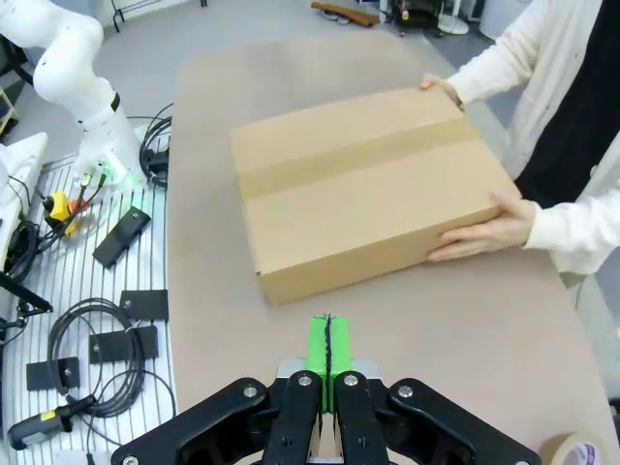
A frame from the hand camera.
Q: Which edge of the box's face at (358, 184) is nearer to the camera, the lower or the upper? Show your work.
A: Normal (right, down, forward): [-0.09, -0.52, -0.85]
Result: lower
